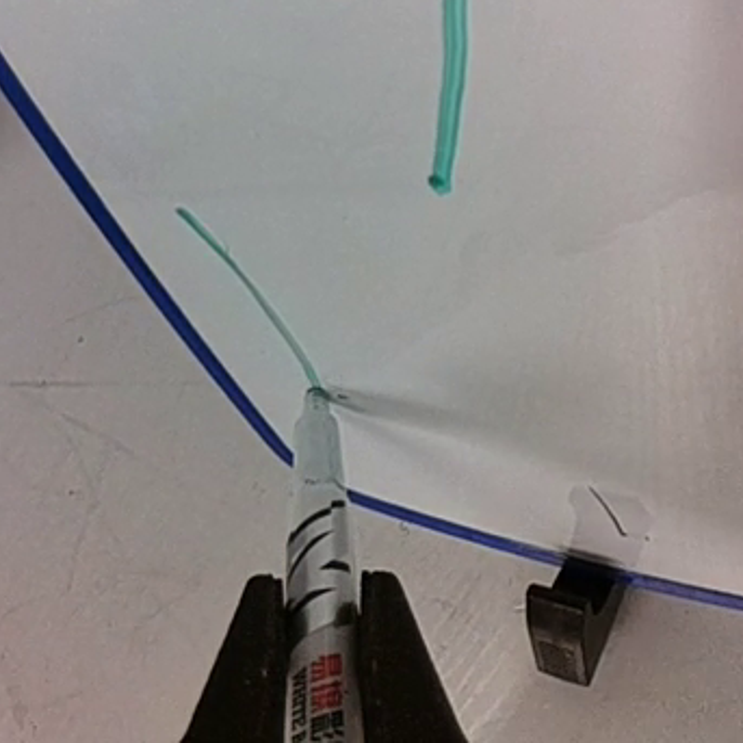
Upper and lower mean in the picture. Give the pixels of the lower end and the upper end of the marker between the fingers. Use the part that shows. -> (324, 742) and (317, 386)
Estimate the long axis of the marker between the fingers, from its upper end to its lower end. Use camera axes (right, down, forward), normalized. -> x=0.07, y=0.48, z=-0.88
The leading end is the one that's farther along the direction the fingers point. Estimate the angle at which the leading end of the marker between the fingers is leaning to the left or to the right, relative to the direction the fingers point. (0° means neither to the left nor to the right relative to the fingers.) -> Left by 1 degree.
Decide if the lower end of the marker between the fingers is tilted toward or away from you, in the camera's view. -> Toward.
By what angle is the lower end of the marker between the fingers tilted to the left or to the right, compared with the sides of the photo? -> Right by 1 degree.
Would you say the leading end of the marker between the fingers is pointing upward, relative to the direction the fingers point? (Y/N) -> N
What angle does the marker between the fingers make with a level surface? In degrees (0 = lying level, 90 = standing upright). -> 34 degrees.
